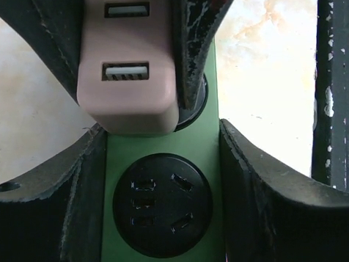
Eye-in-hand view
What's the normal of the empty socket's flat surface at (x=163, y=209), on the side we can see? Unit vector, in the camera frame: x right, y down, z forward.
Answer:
(0.04, -0.16, -0.99)
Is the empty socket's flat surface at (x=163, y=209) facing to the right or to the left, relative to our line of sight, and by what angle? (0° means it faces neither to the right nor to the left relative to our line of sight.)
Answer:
0 degrees
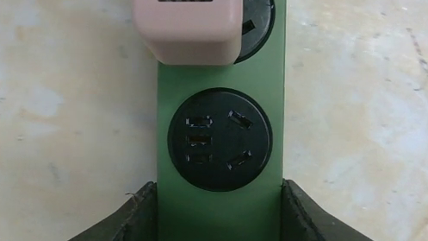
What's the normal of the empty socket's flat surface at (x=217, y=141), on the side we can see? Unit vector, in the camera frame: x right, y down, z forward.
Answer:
(0.01, 0.04, -1.00)
